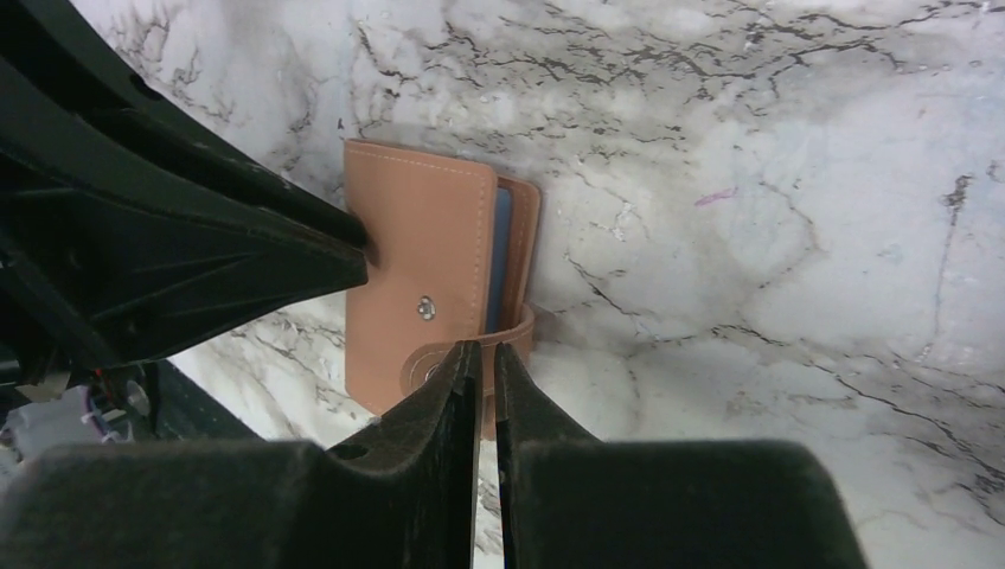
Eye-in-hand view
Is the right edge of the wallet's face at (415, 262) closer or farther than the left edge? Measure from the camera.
closer
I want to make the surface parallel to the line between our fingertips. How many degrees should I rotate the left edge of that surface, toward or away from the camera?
turn it 35° toward the camera
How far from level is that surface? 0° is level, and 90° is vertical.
5°
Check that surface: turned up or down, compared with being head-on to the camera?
down
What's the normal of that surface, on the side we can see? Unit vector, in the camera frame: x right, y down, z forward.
x=-0.58, y=0.21, z=-0.79
